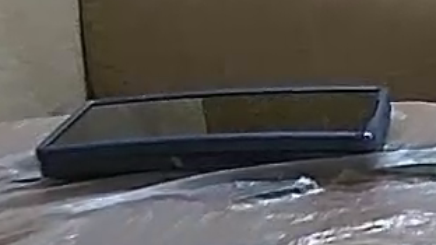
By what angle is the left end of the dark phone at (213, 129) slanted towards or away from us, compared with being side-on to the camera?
away from us by 14 degrees
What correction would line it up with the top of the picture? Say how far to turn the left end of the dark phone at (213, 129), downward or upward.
turn it upward by 6 degrees
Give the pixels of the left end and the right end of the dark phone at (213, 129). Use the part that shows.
(37, 152) and (391, 117)
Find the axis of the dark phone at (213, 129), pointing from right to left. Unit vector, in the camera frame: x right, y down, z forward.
[-0.97, 0.11, 0.22]
